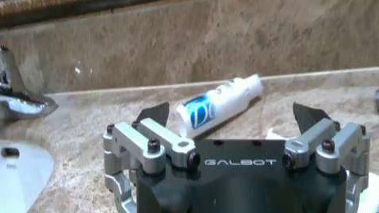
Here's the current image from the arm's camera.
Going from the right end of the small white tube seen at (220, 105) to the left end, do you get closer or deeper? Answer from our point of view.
closer
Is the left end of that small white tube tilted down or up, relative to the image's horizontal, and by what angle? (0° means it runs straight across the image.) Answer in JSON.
{"direction": "down", "degrees": 28}
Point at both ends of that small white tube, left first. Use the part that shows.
(178, 128) and (261, 83)
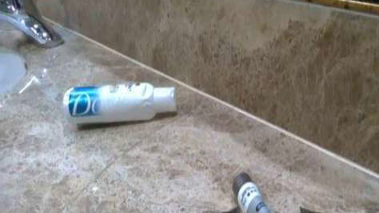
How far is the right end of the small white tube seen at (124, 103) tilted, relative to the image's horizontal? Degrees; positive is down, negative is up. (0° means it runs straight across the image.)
-4
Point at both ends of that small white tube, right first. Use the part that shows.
(175, 99) and (63, 107)
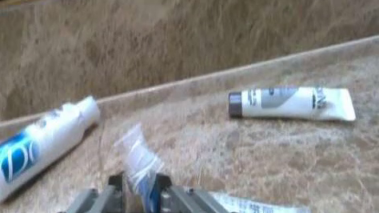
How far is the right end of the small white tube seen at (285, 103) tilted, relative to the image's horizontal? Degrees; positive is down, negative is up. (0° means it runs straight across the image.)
0
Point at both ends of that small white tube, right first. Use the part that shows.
(355, 104) and (229, 103)
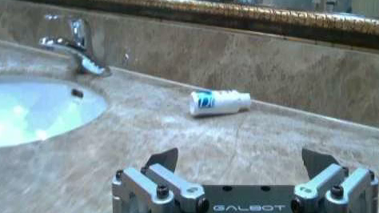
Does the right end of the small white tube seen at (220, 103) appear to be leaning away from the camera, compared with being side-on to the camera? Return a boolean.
true
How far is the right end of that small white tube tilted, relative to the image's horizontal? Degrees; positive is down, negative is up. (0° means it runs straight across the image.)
-3
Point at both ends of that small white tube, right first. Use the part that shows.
(250, 101) and (189, 104)
